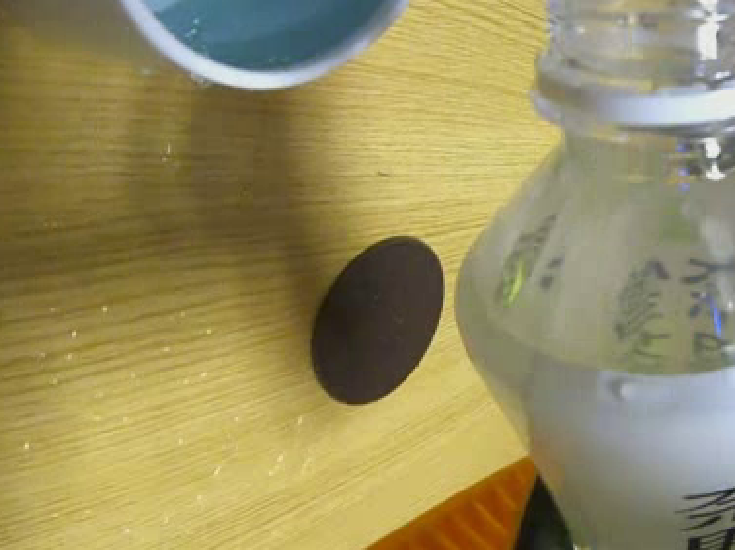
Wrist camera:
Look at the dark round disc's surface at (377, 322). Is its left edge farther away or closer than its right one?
Closer
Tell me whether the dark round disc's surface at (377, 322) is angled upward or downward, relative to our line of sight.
Down
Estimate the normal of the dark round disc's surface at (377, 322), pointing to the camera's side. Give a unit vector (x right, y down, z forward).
(0.70, 0.32, -0.64)
